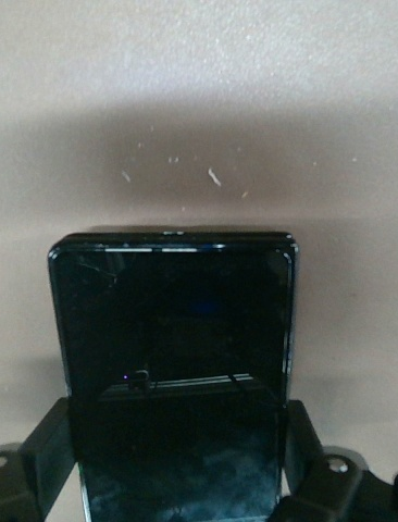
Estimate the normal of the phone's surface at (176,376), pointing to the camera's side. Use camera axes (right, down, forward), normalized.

x=-0.02, y=0.30, z=-0.95

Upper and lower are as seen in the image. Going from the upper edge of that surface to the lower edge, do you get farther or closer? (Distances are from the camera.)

Farther.

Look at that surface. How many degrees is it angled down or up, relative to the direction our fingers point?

Down by 11°.

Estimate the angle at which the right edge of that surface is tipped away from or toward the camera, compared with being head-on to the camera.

Toward the camera by 4°.

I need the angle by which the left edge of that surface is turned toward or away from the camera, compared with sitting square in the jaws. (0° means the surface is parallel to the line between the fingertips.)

0°.

